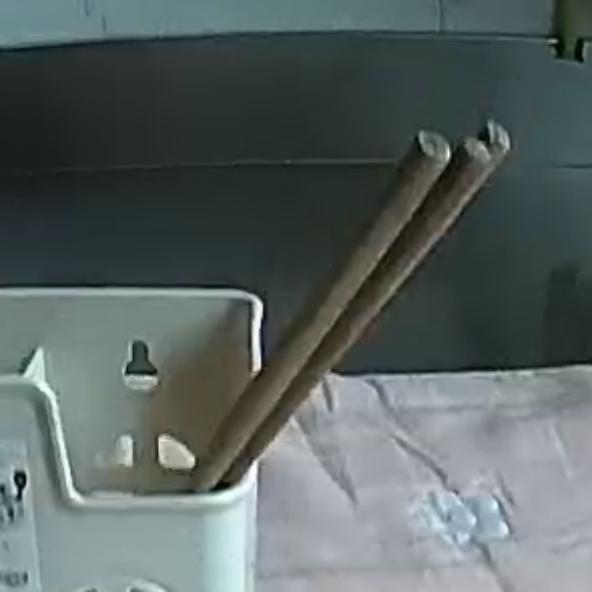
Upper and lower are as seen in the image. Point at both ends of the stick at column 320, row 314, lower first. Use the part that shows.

column 191, row 487 and column 445, row 140

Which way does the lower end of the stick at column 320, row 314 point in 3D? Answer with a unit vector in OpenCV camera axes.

x=-0.47, y=0.66, z=0.59

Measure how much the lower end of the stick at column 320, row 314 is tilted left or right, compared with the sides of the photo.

36° left

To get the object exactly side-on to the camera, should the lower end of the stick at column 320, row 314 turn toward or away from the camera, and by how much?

turn it 37° toward the camera

